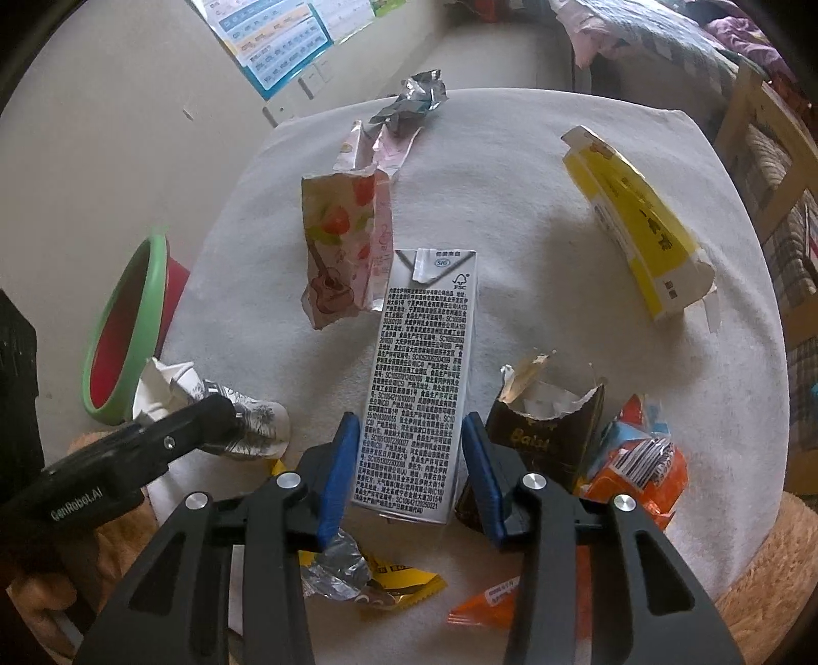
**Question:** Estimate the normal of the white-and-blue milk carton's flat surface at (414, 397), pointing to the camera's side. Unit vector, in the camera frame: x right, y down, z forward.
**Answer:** (-0.24, -0.31, -0.92)

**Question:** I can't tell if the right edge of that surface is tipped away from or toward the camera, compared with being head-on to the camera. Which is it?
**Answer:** Toward.

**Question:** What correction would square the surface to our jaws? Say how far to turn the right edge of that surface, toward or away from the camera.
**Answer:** Turn it 14 degrees away from the camera.

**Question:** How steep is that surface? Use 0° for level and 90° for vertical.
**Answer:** 2 degrees.

